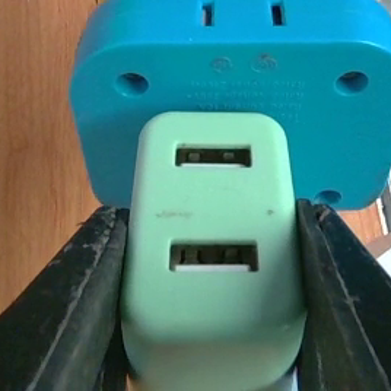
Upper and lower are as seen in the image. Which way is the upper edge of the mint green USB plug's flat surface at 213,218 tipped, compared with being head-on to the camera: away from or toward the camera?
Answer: Away.
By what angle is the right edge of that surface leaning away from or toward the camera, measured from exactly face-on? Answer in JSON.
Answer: {"direction": "away", "degrees": 2}
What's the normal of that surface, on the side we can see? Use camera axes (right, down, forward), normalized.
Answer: [0.01, -0.54, -0.84]
